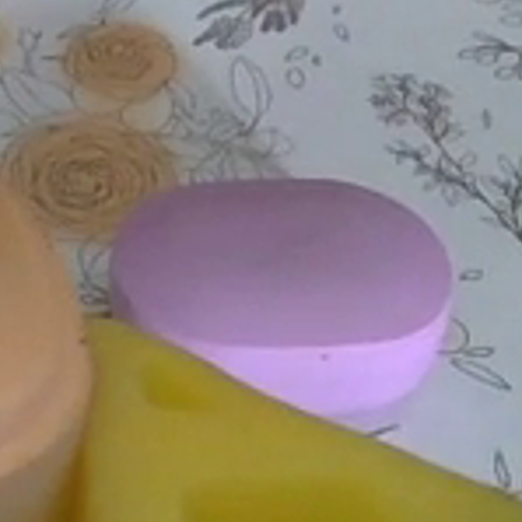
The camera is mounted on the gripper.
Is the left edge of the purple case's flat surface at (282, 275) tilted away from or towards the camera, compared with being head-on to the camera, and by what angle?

towards by 8°

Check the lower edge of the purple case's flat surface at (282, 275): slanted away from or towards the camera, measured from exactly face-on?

towards

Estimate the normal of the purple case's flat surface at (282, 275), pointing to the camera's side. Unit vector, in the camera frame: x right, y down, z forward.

x=0.09, y=-0.64, z=-0.76

